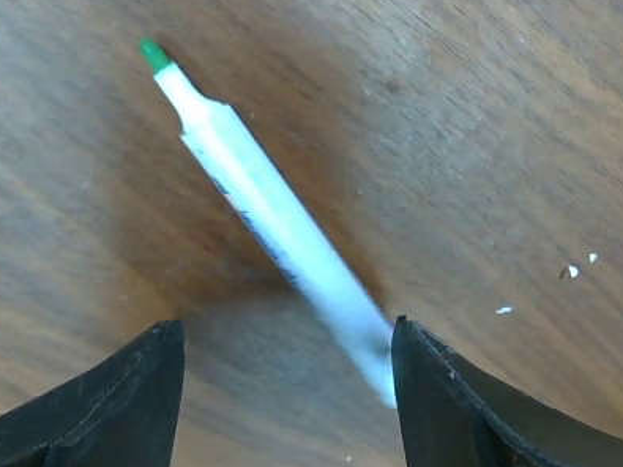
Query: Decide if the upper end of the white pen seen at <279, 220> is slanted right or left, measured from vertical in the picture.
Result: Left.
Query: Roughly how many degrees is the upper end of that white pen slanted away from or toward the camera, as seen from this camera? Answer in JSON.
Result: {"direction": "toward", "degrees": 21}
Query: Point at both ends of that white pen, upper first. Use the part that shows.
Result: <142, 40> and <410, 394>
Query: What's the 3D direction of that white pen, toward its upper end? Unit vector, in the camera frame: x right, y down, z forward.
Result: (-0.55, -0.75, -0.36)
